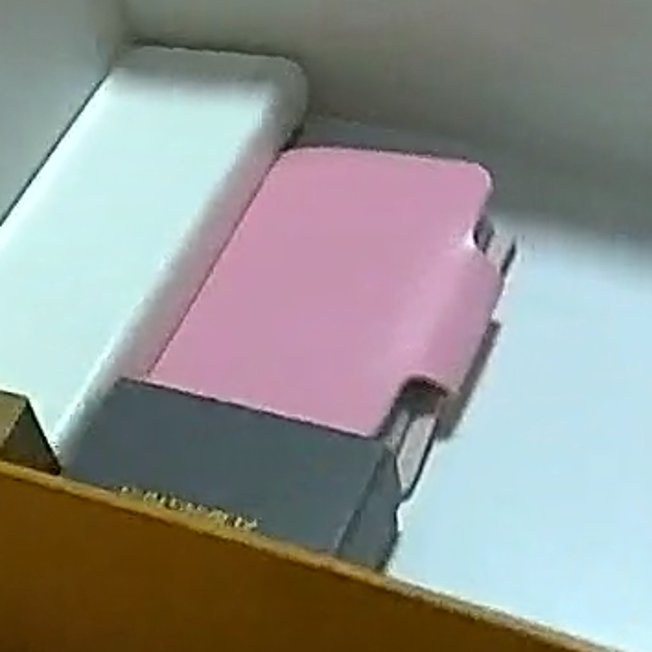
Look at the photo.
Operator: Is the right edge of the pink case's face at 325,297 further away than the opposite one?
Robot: no
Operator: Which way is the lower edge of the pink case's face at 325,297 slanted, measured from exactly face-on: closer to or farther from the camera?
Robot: closer
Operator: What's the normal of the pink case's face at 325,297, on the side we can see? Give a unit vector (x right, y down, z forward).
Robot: x=-0.23, y=-0.64, z=-0.73
